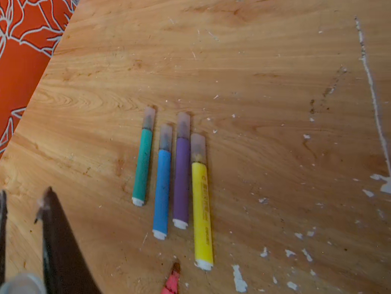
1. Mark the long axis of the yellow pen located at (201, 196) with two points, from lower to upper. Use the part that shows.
(205, 270) and (197, 133)
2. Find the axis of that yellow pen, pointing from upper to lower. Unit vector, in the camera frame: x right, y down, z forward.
[-0.02, 0.91, -0.41]
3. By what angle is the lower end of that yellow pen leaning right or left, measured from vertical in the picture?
Right by 4°
